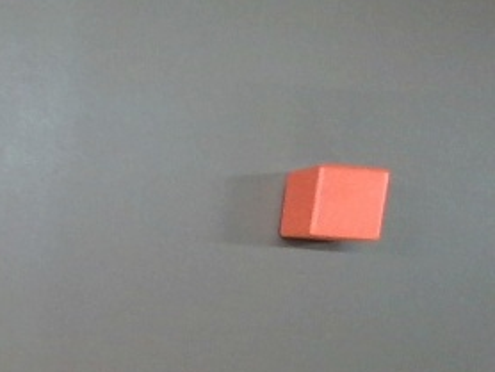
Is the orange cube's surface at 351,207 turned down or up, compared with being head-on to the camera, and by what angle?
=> up by 1 degree
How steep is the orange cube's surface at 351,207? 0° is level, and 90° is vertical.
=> 1 degree
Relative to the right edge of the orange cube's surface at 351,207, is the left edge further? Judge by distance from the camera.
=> no
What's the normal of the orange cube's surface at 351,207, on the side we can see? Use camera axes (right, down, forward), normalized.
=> (0.37, -0.06, -0.93)
